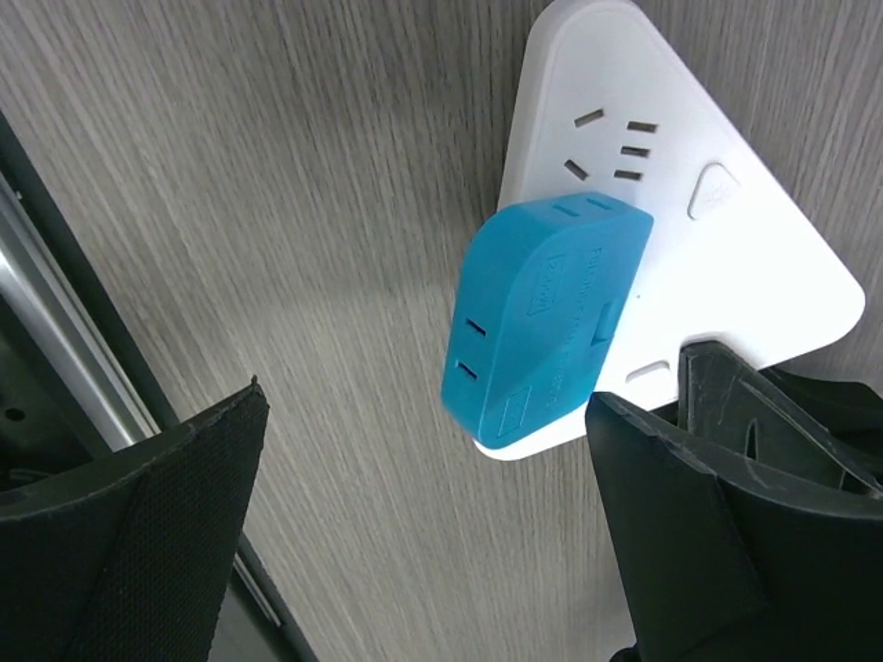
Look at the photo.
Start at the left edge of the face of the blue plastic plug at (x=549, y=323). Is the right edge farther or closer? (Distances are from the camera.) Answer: farther
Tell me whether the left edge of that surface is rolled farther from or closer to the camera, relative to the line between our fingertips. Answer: closer
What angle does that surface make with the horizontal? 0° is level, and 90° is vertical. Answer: 29°
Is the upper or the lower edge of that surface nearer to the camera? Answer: upper
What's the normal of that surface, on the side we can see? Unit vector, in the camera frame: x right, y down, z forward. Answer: [0.61, 0.46, -0.64]
